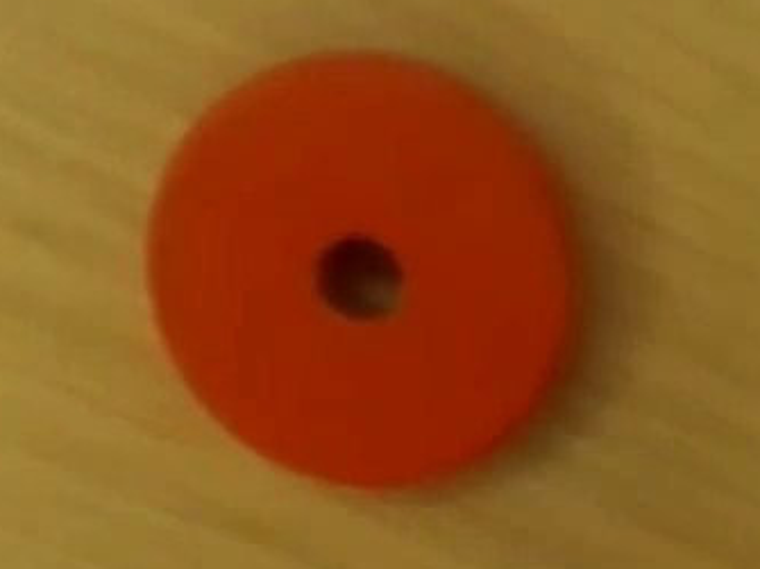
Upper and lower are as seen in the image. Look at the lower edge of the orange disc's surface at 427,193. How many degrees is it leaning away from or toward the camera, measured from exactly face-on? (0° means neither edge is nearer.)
4 degrees away.
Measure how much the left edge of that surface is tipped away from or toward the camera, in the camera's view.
9 degrees away.
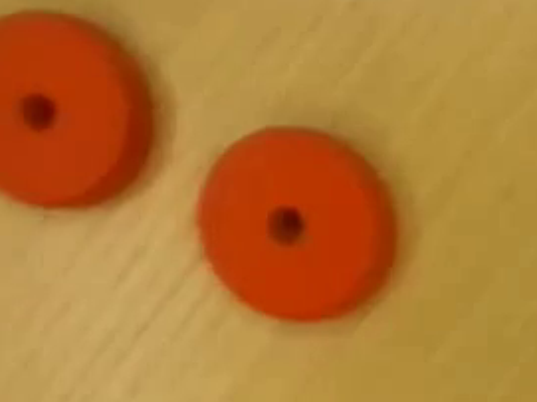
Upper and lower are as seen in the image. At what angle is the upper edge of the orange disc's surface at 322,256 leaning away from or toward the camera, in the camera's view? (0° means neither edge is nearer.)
3 degrees toward.
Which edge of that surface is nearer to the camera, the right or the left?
Right.
